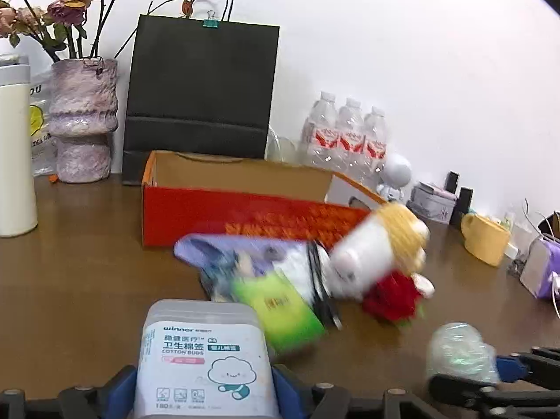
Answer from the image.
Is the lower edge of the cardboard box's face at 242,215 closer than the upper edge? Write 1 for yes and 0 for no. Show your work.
Normal (right, down, forward): [0.28, 0.39, -0.88]
Result: 0
